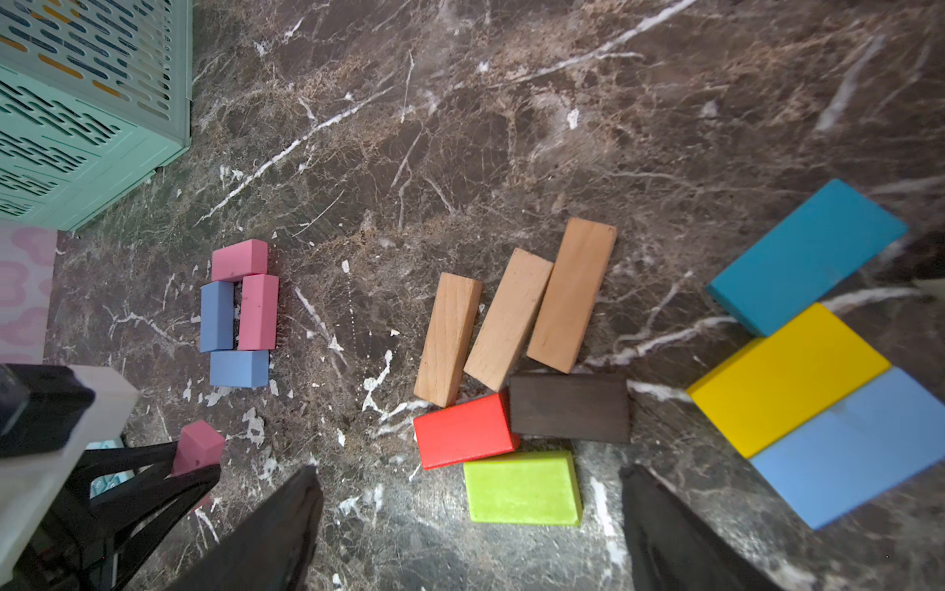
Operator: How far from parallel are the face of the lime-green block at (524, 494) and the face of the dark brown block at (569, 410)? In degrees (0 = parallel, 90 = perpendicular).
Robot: 3°.
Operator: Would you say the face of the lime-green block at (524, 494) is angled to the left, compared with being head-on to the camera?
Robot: Yes.
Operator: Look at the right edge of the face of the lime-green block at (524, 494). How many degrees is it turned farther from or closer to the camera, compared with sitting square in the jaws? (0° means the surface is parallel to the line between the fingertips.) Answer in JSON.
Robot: {"direction": "closer", "degrees": 24}
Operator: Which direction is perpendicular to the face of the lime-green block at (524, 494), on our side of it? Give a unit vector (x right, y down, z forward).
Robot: (-0.40, -0.10, -0.91)
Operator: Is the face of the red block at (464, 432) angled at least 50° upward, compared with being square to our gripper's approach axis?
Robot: No.
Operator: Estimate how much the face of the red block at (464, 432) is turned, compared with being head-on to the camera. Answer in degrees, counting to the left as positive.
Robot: 25
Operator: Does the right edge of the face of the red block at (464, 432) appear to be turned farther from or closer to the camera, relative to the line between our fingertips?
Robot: Closer.
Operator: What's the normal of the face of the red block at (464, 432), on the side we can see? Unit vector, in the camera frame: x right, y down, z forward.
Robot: (-0.39, -0.08, -0.92)
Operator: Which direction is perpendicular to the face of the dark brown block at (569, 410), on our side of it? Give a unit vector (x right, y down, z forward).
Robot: (-0.43, -0.06, -0.90)
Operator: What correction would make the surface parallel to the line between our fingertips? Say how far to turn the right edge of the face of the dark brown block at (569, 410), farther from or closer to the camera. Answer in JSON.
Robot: {"turn": "farther", "degrees": 26}
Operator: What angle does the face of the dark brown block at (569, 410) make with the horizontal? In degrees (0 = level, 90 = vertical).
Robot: 2°.
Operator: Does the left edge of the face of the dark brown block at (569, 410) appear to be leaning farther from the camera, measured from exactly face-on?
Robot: Yes.
